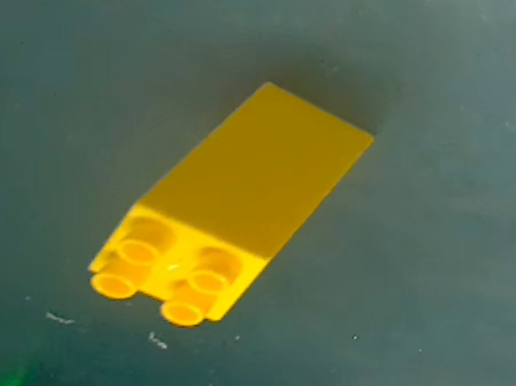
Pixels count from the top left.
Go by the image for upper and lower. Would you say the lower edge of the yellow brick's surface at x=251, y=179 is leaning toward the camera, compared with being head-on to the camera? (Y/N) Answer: Y
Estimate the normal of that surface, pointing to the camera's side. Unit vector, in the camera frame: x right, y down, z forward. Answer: (0.24, -0.43, -0.87)
